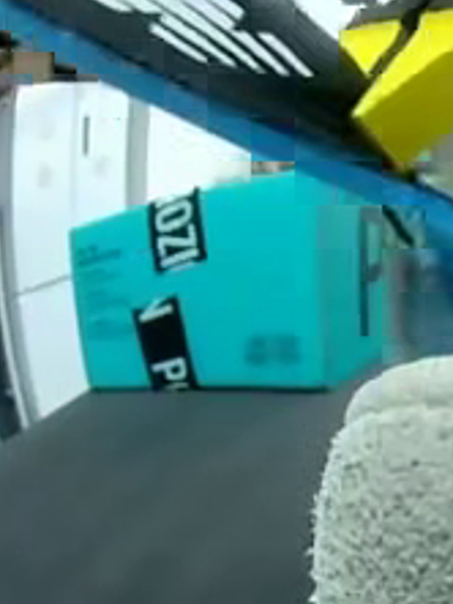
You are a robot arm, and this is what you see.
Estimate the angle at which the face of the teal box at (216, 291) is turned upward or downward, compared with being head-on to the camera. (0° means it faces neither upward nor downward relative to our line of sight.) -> down by 14°
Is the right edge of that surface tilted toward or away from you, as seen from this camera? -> toward
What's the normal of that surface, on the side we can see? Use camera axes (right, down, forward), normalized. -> [-0.62, 0.20, -0.76]
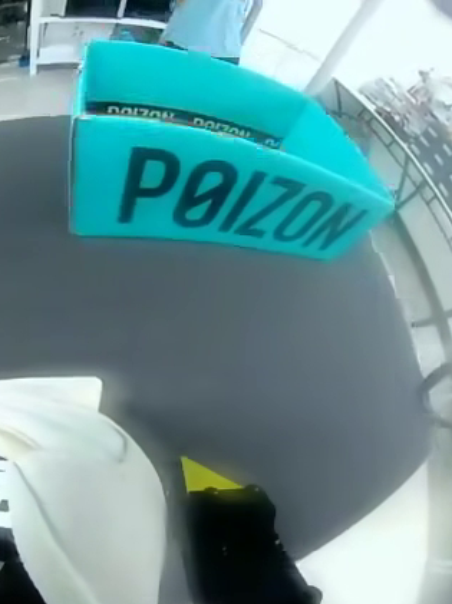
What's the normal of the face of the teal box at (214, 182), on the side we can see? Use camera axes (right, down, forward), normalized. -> [0.19, 0.89, -0.42]
